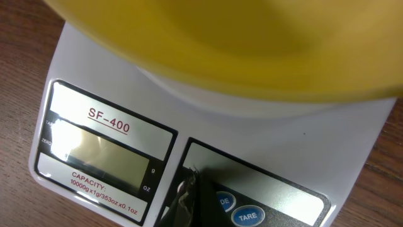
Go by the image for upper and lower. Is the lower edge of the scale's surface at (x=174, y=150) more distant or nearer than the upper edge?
More distant

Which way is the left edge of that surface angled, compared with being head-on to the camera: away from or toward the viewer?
Away

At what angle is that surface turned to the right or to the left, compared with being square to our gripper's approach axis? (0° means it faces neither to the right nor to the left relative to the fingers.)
10 degrees left

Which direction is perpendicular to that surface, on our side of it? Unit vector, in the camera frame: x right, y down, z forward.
(-0.16, 0.13, -0.98)

